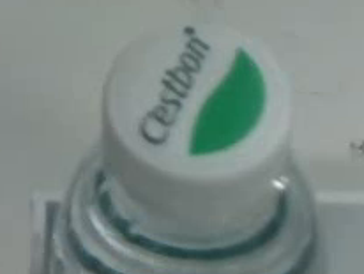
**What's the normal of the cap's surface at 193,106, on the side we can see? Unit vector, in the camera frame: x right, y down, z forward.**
(0.03, -0.40, -0.92)

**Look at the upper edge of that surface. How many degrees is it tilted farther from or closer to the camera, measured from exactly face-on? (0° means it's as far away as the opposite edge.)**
25° farther

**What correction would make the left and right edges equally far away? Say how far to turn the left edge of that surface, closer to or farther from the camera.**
Turn it 2° farther from the camera

